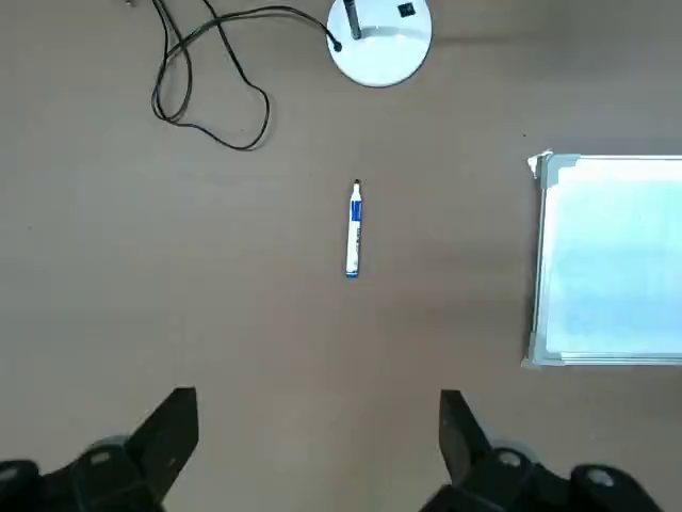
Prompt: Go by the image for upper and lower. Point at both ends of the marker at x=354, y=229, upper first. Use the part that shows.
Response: x=357, y=180 and x=351, y=278

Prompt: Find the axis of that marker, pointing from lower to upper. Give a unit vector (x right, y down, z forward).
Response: [0.05, -0.99, -0.09]

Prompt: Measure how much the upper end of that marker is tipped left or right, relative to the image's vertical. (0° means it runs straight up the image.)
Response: 3 degrees right

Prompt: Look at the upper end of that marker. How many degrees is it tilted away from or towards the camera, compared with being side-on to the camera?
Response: 1 degree towards

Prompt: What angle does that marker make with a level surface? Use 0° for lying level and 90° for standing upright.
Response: 1 degree

